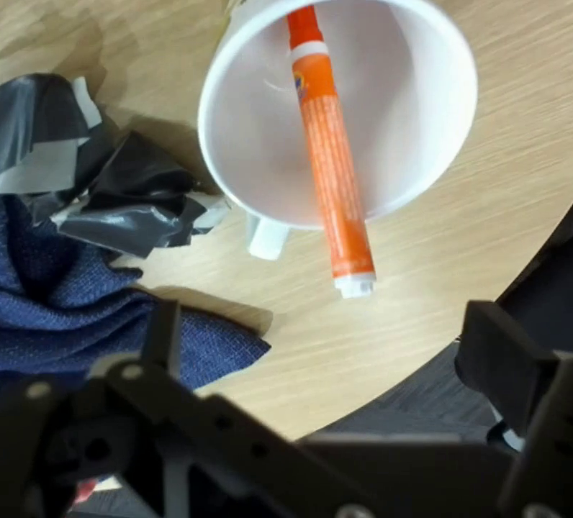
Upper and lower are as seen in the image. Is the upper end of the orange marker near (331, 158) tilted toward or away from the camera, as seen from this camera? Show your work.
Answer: Ends: upper (300, 9); lower (360, 296)
Axis, lower to upper (right, down, forward): [-0.18, -0.97, 0.18]
Result: Away from the camera
